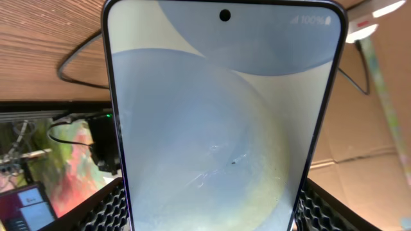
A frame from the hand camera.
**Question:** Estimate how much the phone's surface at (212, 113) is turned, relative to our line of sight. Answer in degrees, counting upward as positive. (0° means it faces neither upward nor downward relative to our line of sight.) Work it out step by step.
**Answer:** Normal (right, down, forward): (-0.05, 0.36, -0.93)
Result: -21

